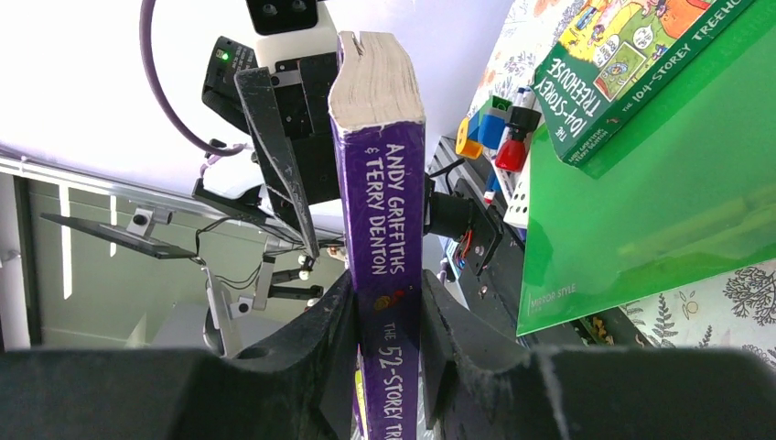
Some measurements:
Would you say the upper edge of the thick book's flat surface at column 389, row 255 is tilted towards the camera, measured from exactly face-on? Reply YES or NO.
YES
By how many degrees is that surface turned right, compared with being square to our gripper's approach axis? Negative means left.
9
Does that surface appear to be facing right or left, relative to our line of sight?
right
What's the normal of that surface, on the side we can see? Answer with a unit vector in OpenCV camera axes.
(0.13, 0.53, -0.84)
